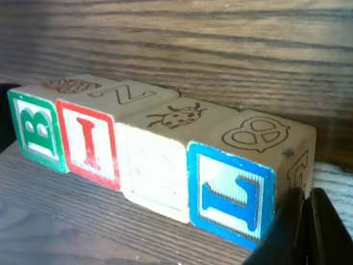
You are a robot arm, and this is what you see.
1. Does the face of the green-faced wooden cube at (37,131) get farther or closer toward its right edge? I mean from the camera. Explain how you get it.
Normal (right, down, forward): (-0.68, 0.34, -0.65)
Result: closer
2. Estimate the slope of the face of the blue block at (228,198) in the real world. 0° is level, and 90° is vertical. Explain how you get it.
Normal (right, down, forward): (-0.68, 0.34, -0.65)
Up: (-0.69, 0.35, -0.64)
Result: 1 degree
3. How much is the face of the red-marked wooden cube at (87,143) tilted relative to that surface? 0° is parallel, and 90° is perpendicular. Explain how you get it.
Normal (right, down, forward): (-0.69, 0.33, -0.65)
Other normal: (-0.68, 0.34, -0.65)
Result: 1 degree
